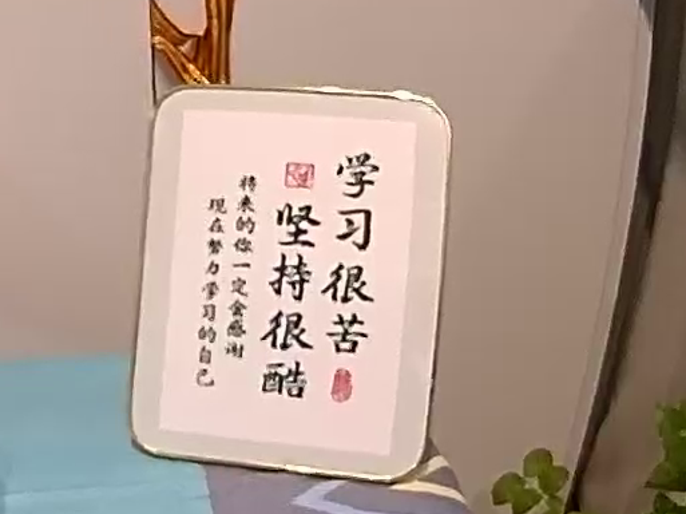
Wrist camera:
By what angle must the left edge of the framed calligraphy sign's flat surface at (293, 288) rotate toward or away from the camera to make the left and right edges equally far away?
Turn it toward the camera by 5 degrees.
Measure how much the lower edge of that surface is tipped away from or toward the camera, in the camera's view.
Toward the camera by 2 degrees.
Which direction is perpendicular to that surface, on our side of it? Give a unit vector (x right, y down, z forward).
(-0.03, -0.08, -1.00)
